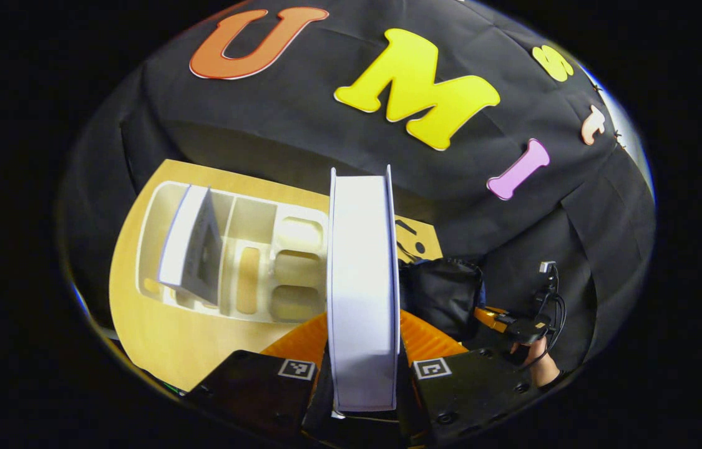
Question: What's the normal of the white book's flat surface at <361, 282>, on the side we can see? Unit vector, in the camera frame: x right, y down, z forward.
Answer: (-0.04, -0.35, -0.94)

